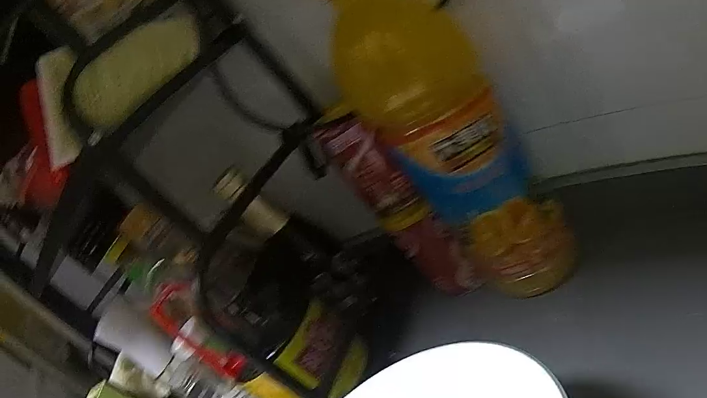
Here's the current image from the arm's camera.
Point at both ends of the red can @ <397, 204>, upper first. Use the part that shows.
<326, 116> and <468, 295>
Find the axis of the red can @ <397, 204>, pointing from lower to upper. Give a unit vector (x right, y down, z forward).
[-0.63, -0.75, -0.18]
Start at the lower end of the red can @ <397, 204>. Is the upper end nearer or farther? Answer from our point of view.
nearer
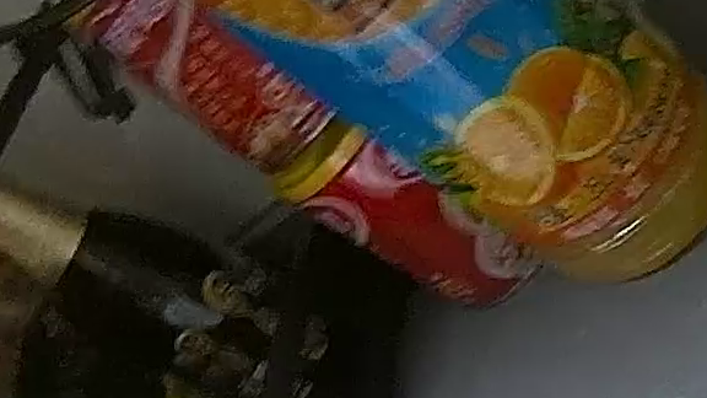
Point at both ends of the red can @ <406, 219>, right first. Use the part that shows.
<516, 297> and <298, 141>
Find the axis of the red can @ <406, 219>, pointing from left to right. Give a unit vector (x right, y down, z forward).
[0.76, 0.52, 0.40]
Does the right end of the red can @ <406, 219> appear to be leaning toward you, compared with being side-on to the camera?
no
